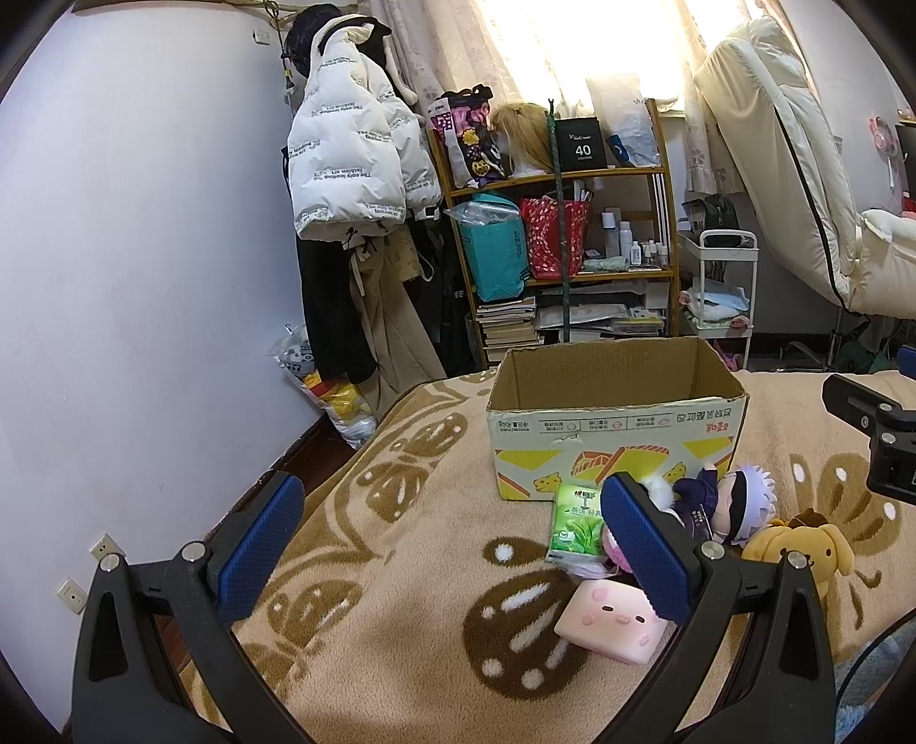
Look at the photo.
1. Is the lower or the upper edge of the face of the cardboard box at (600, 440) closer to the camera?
Upper
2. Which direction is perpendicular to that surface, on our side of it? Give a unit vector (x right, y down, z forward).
x=-0.25, y=0.47, z=-0.85
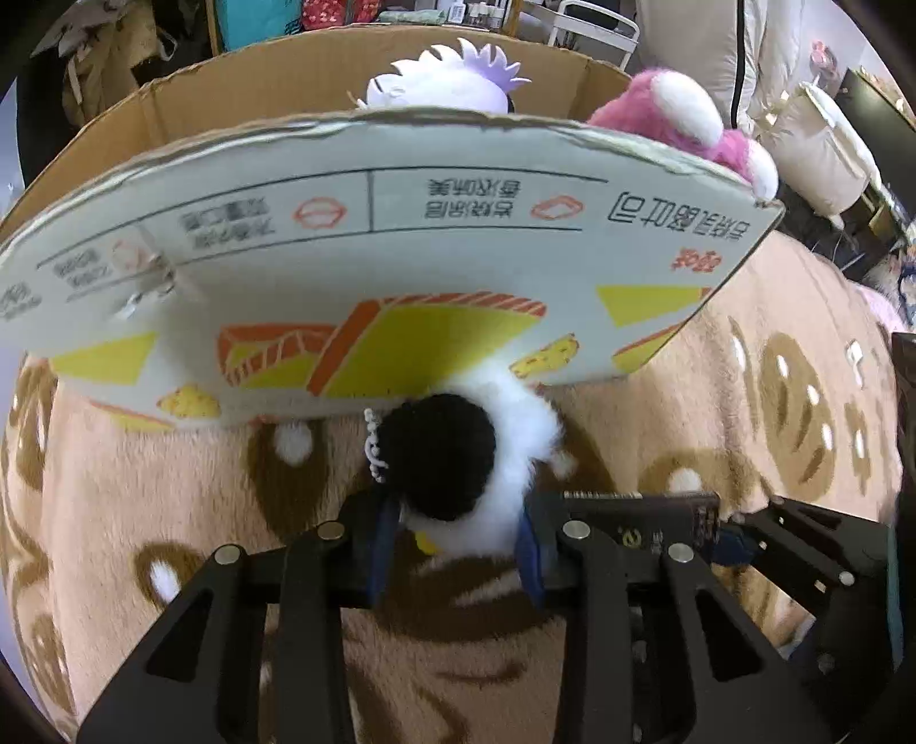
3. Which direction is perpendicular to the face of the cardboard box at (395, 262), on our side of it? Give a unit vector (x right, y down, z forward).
x=0.20, y=0.89, z=-0.40
